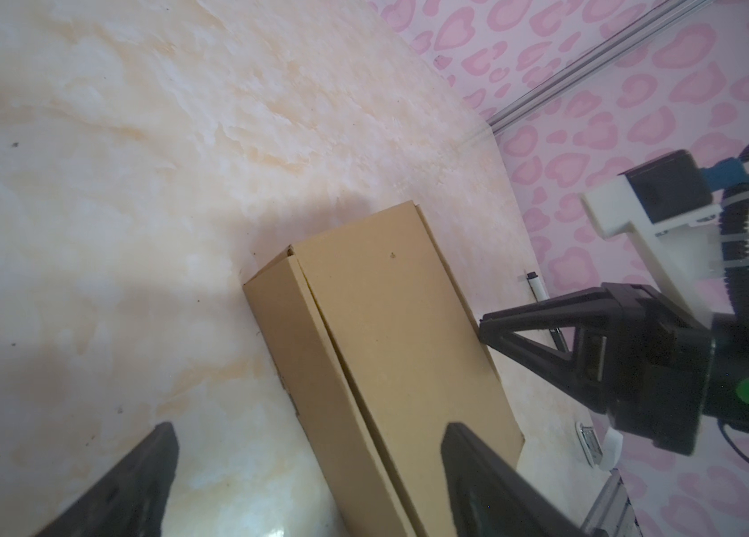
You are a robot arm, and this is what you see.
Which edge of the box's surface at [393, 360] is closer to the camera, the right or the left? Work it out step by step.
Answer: Normal (right, down, forward): (0.75, -0.33, -0.57)
Result: Left.
